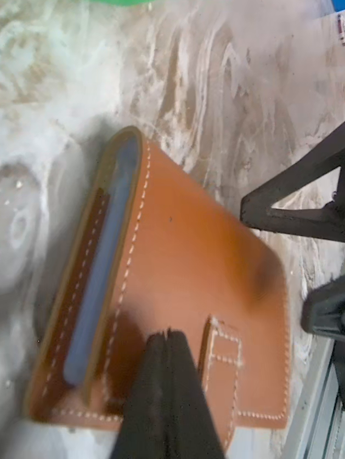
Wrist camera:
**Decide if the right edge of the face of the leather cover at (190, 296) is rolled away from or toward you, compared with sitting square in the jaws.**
away

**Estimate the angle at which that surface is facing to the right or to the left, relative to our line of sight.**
55° right

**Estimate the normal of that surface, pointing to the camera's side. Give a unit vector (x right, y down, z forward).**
(0.79, -0.06, -0.60)

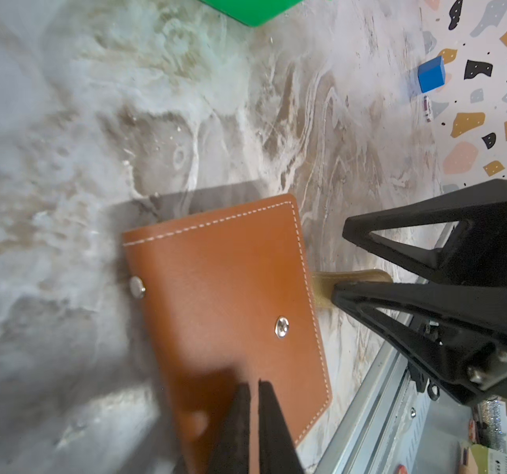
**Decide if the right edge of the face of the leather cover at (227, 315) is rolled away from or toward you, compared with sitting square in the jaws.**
away

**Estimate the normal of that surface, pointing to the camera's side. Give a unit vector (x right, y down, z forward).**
(0.67, -0.08, -0.74)

